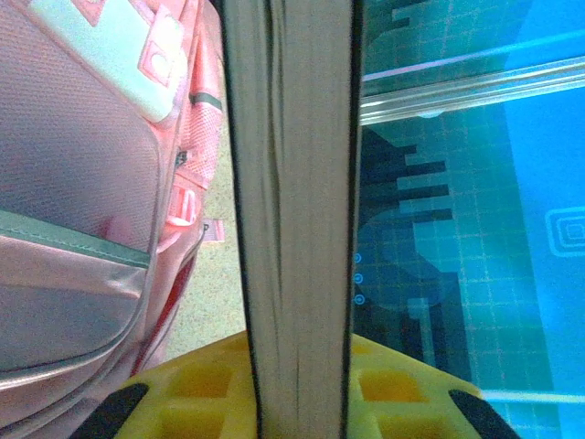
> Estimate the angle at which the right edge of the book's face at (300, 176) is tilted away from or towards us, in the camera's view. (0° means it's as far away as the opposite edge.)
Towards us by 6°.
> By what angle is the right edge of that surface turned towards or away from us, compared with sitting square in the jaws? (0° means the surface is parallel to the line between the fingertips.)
Towards us by 6°.
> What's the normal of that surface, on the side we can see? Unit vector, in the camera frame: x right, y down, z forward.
(-0.13, 0.18, -0.97)
